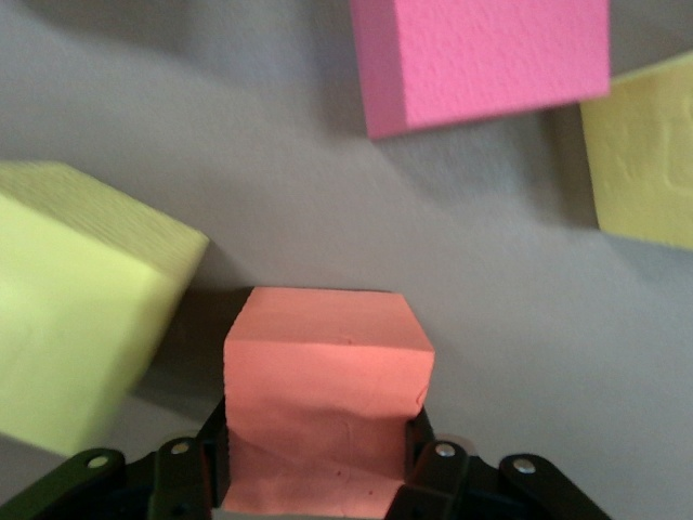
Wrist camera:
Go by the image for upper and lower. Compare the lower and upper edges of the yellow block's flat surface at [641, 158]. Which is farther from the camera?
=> lower
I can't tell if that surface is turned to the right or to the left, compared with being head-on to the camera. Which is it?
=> left
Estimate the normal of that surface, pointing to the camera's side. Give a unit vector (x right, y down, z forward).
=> (-0.95, 0.30, -0.07)
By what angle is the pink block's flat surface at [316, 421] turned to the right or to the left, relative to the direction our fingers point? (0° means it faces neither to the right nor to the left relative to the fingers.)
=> right by 4 deg
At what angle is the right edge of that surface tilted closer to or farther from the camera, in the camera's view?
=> 0 deg
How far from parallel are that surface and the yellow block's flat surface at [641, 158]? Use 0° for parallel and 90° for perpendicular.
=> 85 deg
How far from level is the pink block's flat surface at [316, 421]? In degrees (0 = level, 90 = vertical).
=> 4 deg
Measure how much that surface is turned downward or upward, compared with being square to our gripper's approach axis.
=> down by 9 deg
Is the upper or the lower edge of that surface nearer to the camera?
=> upper
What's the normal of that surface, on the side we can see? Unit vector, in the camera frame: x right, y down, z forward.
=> (0.06, 0.24, -0.97)
